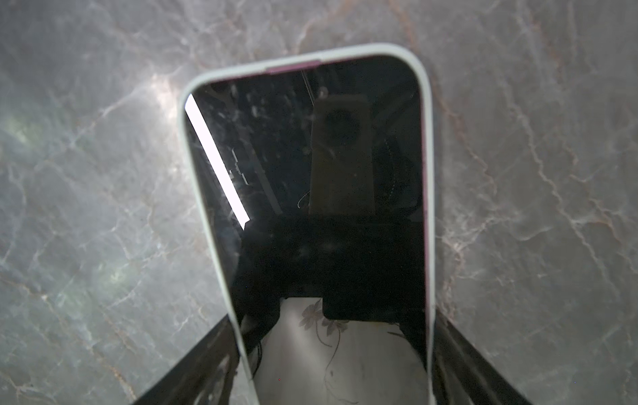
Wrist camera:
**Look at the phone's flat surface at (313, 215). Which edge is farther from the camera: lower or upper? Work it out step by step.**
Normal (right, down, forward): (-0.07, 0.25, -0.96)
Result: lower

